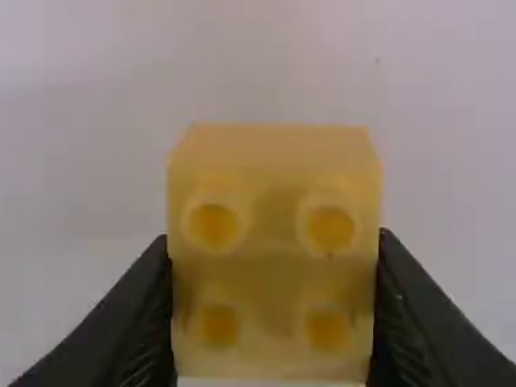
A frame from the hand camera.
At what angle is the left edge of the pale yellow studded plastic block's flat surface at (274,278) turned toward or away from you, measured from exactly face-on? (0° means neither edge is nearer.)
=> away by 1 degree
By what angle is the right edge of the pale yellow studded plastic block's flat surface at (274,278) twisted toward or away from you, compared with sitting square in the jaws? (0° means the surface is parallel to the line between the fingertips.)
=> toward by 1 degree
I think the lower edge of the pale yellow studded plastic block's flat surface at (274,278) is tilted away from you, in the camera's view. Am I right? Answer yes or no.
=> yes
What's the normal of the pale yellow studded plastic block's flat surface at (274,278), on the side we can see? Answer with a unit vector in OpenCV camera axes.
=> (-0.04, 0.34, -0.94)
